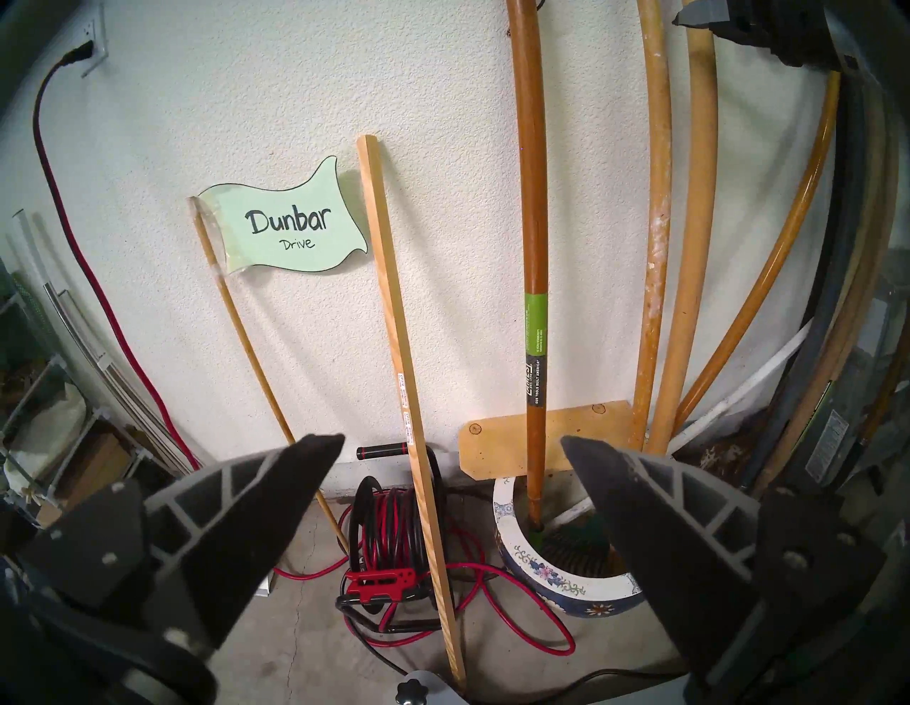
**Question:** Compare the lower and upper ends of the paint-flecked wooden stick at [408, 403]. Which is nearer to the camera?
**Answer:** upper

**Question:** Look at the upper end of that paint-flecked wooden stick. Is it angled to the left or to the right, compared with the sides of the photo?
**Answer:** left

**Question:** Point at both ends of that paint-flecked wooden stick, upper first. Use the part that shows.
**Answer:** [368, 134] and [464, 691]

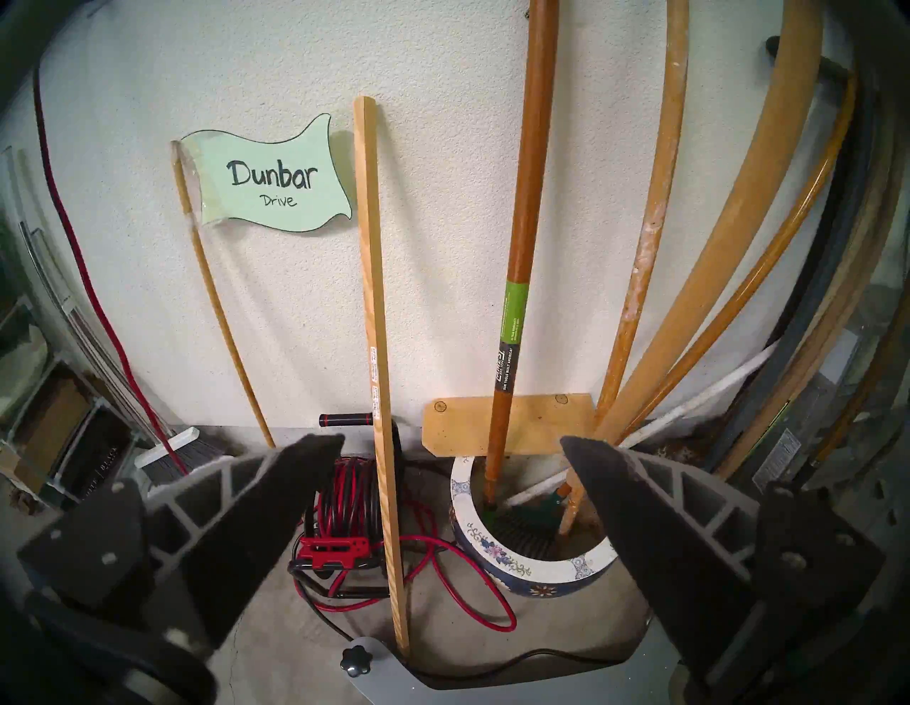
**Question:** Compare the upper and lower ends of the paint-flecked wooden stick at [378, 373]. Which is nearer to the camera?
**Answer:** upper

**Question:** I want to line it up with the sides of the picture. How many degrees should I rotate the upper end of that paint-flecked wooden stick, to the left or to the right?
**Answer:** turn it right by 4°

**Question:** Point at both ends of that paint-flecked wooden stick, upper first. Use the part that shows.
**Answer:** [366, 96] and [406, 657]

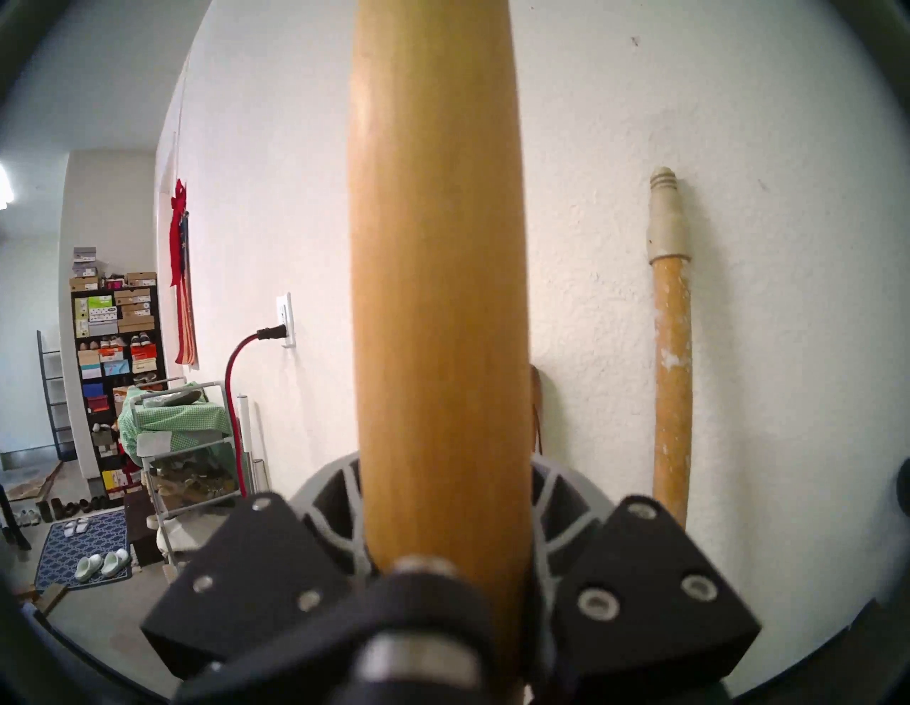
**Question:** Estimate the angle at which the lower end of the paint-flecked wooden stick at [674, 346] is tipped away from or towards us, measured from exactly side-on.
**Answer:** towards by 7°

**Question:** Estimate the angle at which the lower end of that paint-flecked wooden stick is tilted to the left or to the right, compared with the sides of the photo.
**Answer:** right by 2°

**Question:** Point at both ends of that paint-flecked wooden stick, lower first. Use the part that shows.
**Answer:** [669, 525] and [659, 168]

